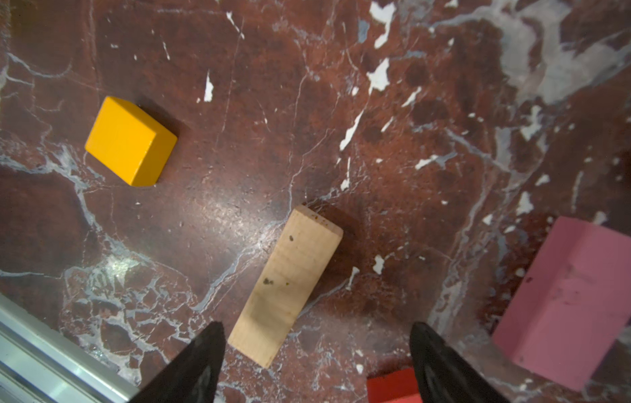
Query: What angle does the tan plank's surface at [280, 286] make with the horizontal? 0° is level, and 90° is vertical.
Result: 1°
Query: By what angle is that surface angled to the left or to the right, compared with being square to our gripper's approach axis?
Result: left by 11°
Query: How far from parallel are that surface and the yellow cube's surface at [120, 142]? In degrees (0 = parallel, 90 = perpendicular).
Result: 2°
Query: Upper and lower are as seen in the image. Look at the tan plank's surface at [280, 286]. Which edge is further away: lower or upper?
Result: lower
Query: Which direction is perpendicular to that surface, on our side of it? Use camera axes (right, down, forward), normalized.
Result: x=-0.17, y=0.12, z=-0.98
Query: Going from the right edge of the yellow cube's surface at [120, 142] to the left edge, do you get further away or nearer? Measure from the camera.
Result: further away
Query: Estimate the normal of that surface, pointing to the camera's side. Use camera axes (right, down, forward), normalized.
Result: x=-0.13, y=0.11, z=-0.98
